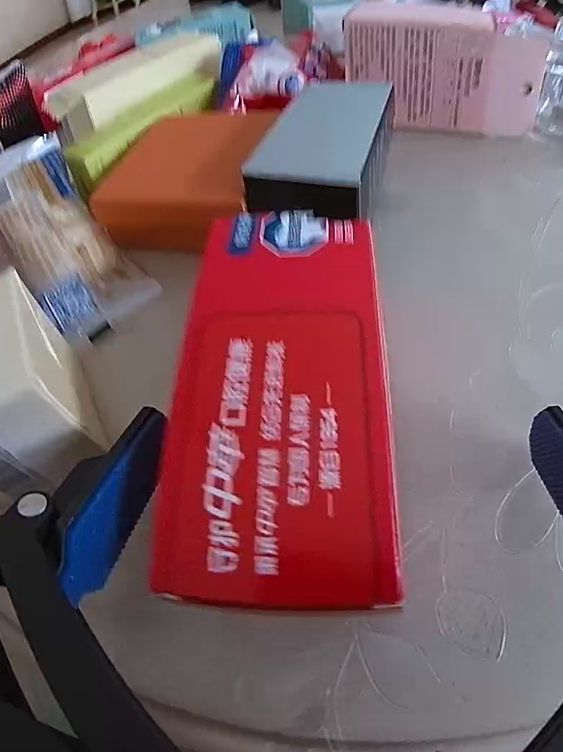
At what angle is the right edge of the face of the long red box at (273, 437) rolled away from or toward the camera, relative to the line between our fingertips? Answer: 1° toward
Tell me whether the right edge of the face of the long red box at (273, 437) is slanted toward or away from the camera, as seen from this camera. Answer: Toward
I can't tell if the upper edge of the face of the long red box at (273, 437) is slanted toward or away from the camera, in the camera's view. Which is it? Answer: Away
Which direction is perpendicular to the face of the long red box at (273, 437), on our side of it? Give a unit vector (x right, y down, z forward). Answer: x=-0.14, y=-0.49, z=-0.86
